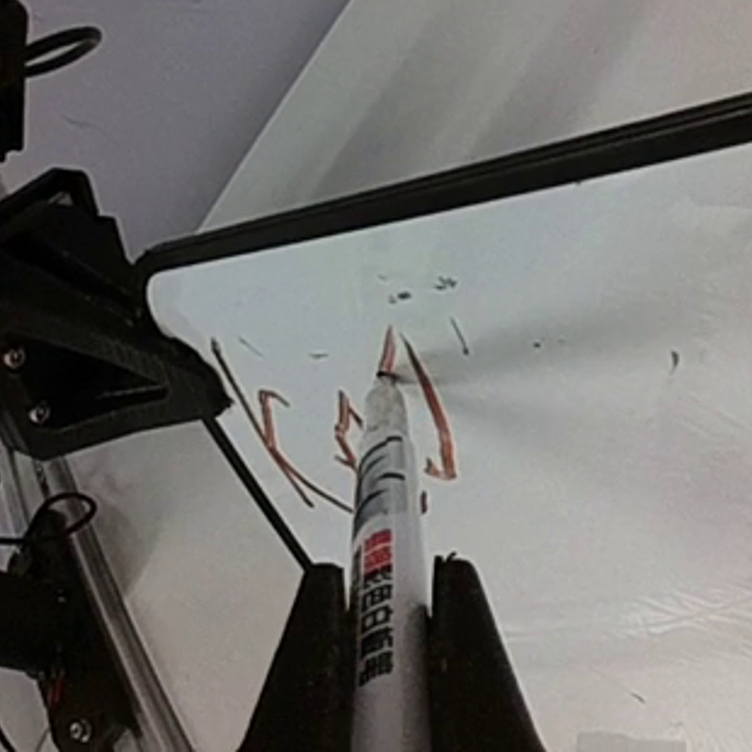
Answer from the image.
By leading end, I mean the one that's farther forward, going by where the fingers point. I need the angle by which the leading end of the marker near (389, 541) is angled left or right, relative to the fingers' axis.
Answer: 1° left.
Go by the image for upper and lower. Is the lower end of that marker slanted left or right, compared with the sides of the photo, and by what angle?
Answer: 1° right.
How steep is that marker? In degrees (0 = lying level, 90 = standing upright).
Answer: 30°.
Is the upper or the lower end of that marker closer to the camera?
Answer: Lower.
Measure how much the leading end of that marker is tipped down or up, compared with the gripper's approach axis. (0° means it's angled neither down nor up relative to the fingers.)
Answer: 17° down.
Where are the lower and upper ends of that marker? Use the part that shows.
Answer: (391, 751) and (386, 331)
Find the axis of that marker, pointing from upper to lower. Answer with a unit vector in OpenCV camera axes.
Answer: x=-0.01, y=0.39, z=-0.92
